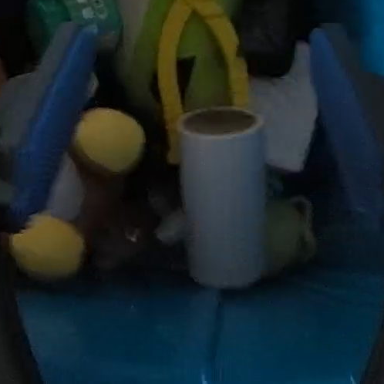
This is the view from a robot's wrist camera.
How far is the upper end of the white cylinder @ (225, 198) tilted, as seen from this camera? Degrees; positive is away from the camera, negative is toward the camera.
-27

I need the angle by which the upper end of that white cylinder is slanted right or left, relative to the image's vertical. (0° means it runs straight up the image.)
Left by 3°

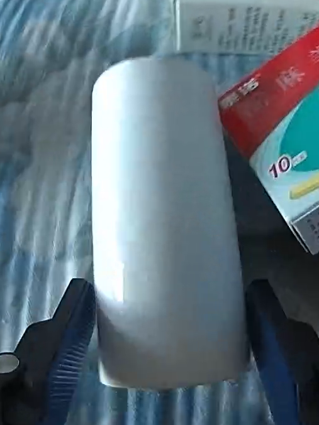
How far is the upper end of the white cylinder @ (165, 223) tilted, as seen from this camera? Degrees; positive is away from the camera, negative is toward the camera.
15

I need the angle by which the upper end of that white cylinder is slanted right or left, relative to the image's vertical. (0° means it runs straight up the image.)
Left by 4°

